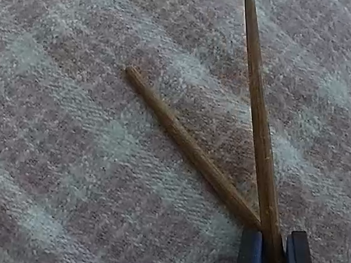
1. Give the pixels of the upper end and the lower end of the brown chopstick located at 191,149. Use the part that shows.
127,66 and 258,229
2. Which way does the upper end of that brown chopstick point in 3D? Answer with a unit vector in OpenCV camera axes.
[-0.62, -0.77, 0.13]
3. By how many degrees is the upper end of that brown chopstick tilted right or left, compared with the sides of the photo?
39 degrees left.
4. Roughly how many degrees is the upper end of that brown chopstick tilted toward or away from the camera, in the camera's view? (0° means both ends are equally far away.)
4 degrees away.
